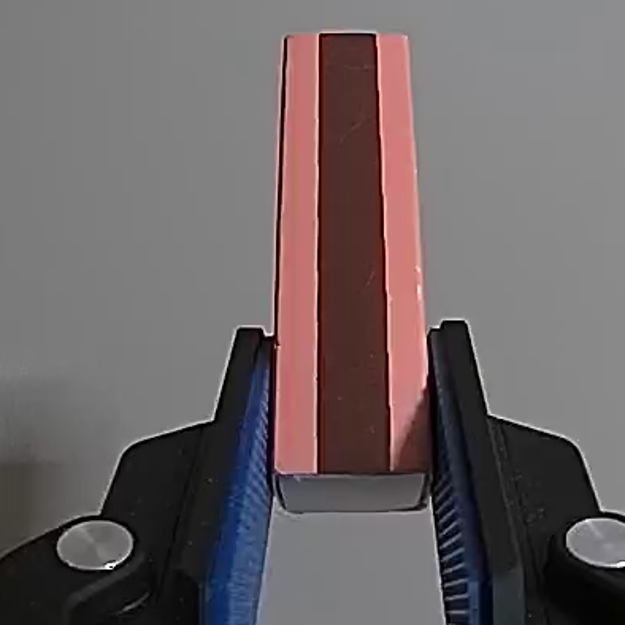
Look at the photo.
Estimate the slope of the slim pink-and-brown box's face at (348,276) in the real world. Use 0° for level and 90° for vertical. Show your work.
Normal (right, down, forward): [-0.03, -0.42, -0.90]
Up: [-0.23, -0.54, -0.81]
Result: 14 degrees

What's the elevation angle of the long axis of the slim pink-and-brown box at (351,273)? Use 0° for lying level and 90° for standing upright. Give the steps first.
Ends: upper (351,32); lower (352,513)
Axis, lower to upper (right, down, forward): [0.02, -0.91, 0.42]
Up: [-0.23, -0.54, -0.81]
Result: 8 degrees

